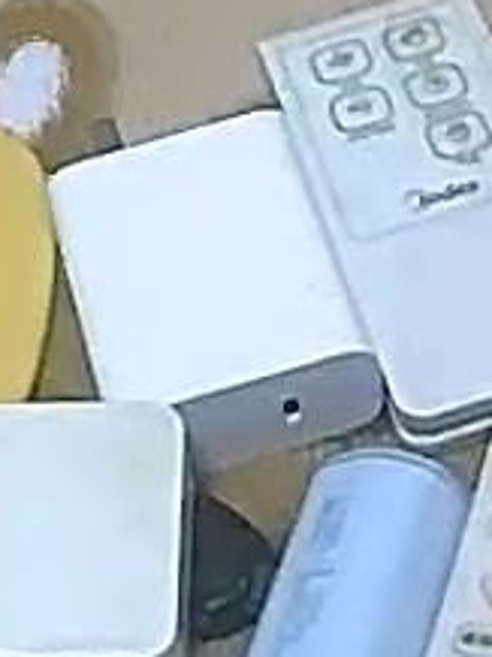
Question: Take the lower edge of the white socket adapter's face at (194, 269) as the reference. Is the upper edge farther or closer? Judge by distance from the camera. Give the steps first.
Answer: Normal (right, down, forward): [-0.11, -0.52, -0.84]
Result: farther

